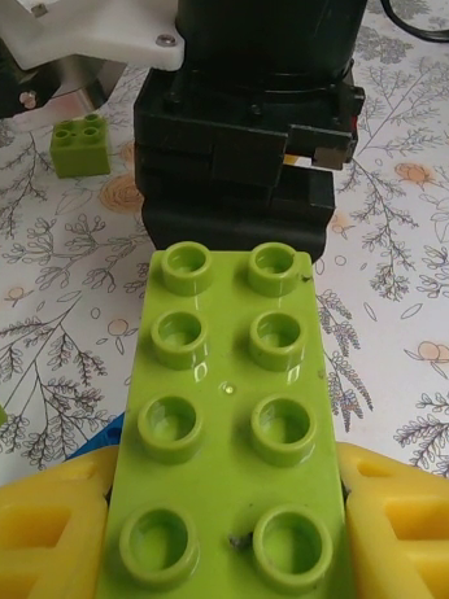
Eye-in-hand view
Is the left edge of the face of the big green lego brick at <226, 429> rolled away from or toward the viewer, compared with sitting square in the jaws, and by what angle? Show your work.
Normal (right, down, forward): [-0.02, -0.67, -0.74]
Line between the fingertips: [1.00, -0.02, 0.00]
Result: 0 degrees
